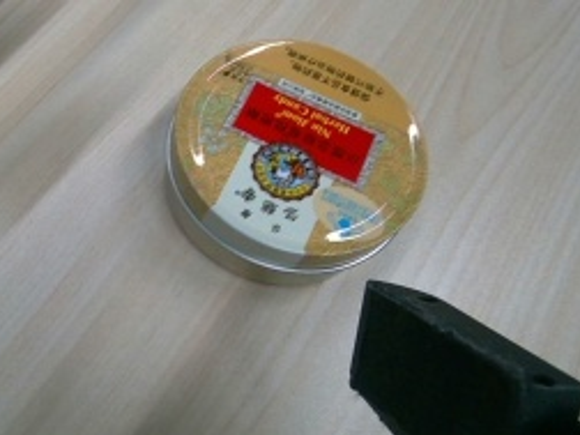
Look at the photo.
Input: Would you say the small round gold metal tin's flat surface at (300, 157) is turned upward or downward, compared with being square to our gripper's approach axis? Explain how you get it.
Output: Normal (right, down, forward): x=0.35, y=-0.44, z=-0.83
Fingers: x=-0.31, y=-0.21, z=0.93
Result: upward
